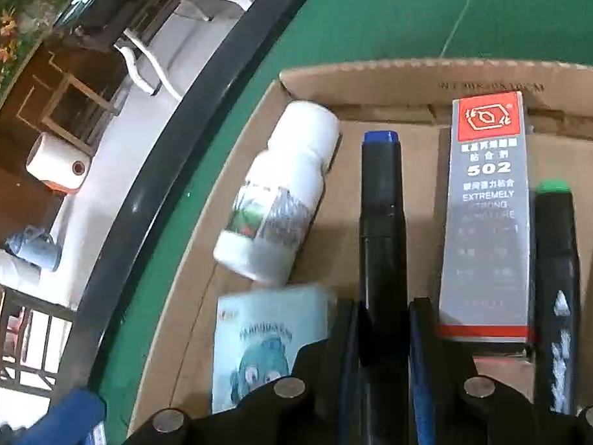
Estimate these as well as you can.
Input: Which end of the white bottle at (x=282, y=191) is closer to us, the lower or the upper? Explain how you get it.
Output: Ends: upper (x=317, y=104); lower (x=250, y=278)
Axis, lower to upper (right, down, forward): x=0.33, y=-0.92, z=0.24
Result: Lower
